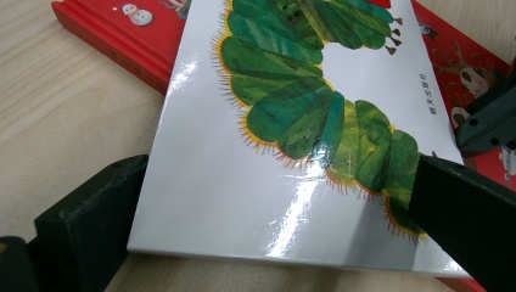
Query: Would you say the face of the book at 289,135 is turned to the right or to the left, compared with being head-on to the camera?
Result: Right
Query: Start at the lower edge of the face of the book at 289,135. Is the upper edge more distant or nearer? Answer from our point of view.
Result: More distant
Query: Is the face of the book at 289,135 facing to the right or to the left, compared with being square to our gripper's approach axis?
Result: Right
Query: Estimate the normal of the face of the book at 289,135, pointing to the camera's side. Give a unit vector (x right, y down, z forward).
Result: x=0.27, y=-0.40, z=-0.88
